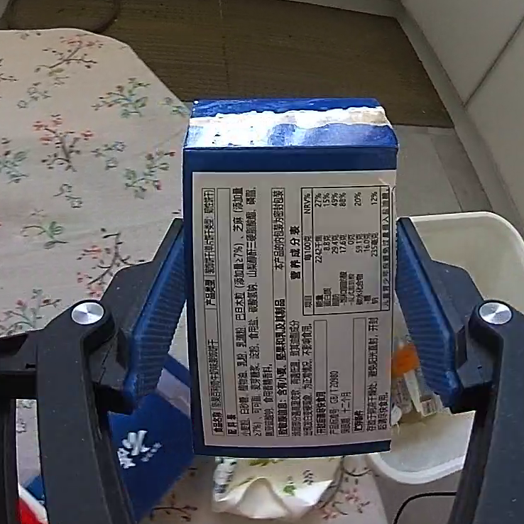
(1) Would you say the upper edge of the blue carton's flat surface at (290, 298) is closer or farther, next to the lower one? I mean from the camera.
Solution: Closer
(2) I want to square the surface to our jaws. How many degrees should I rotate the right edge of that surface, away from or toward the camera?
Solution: Turn it 3 deg toward the camera
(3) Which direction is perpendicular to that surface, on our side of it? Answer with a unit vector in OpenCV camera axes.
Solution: x=-0.01, y=0.12, z=-0.99
